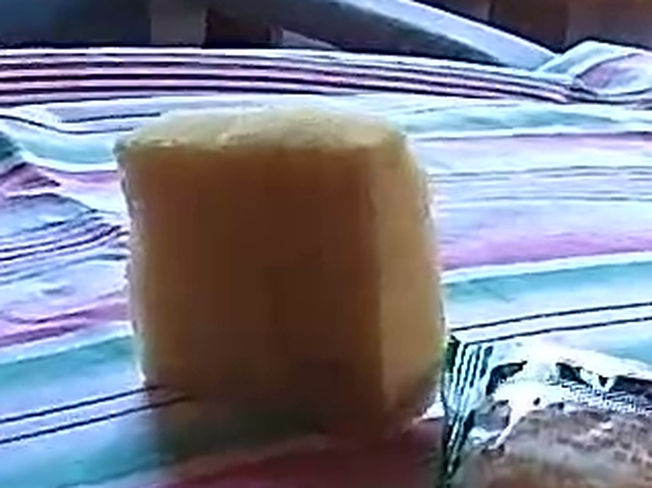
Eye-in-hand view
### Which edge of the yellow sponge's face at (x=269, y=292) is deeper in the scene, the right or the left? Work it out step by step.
Normal (right, down, forward): (-0.41, 0.43, -0.81)
Result: left

